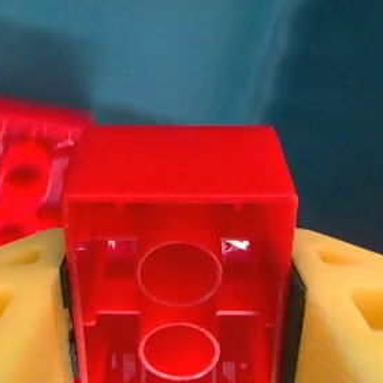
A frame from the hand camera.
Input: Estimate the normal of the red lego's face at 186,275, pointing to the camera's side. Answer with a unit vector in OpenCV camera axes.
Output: x=0.02, y=0.49, z=-0.87
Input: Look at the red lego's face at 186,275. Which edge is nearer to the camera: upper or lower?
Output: upper
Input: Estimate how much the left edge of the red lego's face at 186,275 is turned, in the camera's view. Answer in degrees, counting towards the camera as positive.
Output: 1
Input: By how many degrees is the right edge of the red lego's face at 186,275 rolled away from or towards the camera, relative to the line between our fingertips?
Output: 0°
